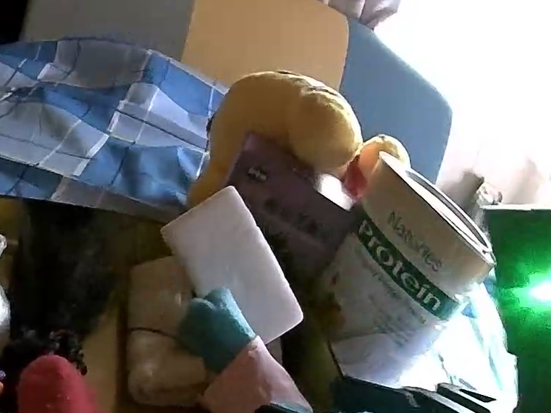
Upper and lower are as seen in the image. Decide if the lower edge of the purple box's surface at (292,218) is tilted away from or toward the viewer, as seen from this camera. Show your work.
Normal (right, down, forward): [0.03, 0.34, -0.94]
Result: away from the viewer
